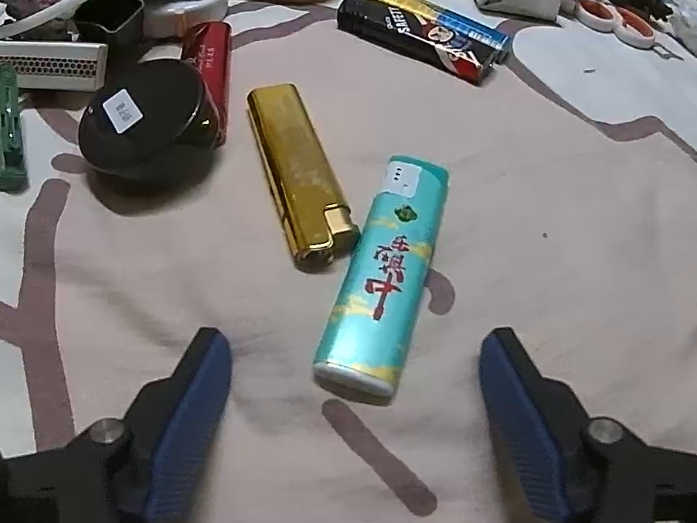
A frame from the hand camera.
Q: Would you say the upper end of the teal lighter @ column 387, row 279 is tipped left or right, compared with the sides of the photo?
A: right
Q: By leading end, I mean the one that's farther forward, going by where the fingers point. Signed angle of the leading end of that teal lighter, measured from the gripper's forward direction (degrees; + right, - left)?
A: 20
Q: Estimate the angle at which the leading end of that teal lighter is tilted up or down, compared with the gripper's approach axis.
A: up by 35 deg
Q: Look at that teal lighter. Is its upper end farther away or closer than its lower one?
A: farther away
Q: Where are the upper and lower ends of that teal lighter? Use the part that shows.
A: column 423, row 158 and column 349, row 399
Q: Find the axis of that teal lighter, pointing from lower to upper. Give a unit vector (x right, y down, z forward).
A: [0.29, -0.79, 0.54]
